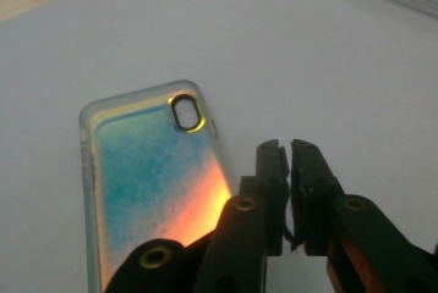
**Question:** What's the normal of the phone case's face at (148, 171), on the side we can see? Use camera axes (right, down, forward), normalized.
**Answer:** x=-0.06, y=-0.52, z=-0.85

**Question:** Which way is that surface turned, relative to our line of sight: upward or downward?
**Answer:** upward

